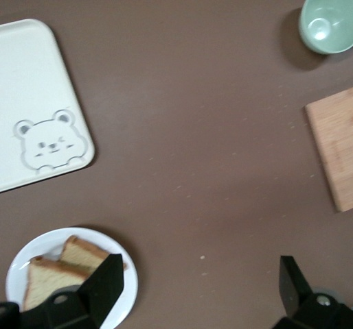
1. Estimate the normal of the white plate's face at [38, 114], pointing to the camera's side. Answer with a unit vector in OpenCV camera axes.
(-0.06, 0.12, -0.99)
